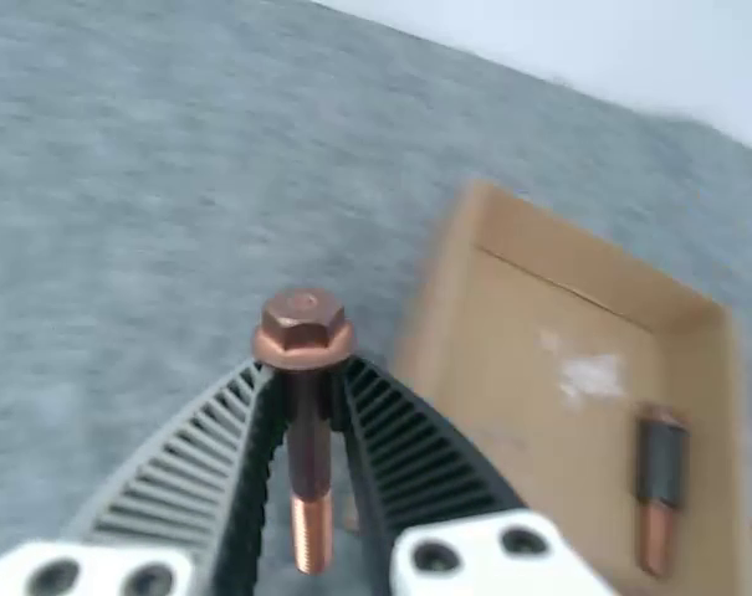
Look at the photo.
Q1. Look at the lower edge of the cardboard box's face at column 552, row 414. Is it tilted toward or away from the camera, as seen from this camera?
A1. toward the camera

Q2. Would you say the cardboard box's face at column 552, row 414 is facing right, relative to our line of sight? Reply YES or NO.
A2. YES

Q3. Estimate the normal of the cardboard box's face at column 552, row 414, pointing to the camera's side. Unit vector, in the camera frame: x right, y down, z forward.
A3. [0.35, -0.43, -0.83]

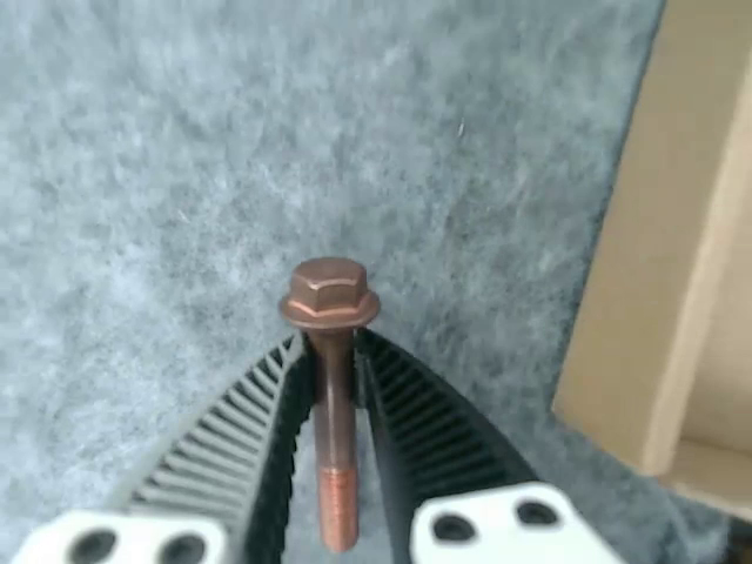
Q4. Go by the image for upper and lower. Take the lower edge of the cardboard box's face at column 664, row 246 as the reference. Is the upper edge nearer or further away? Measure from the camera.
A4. further away

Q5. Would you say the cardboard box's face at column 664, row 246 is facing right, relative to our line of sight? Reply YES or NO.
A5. NO

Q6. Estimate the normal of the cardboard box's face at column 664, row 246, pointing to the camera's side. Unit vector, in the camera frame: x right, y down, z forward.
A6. [-0.97, -0.23, -0.06]

